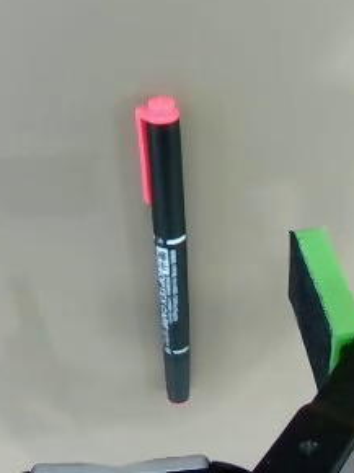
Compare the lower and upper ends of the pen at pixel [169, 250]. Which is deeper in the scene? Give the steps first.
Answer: Ends: upper [156, 98]; lower [181, 402]
Axis, lower to upper (right, down, forward): x=-0.07, y=-0.82, z=-0.57
Result: Lower
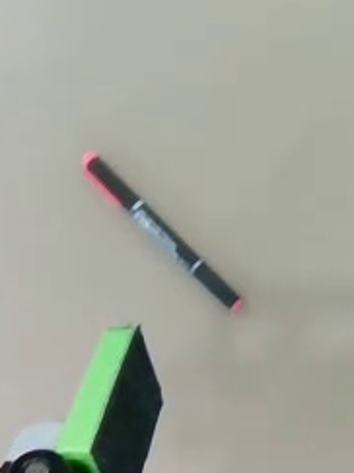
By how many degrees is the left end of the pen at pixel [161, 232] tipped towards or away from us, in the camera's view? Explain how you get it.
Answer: Ends: left [84, 155]; right [241, 307]
Axis, right to left (right, down, forward): x=-0.70, y=-0.67, z=0.25
Result: 16 deg away
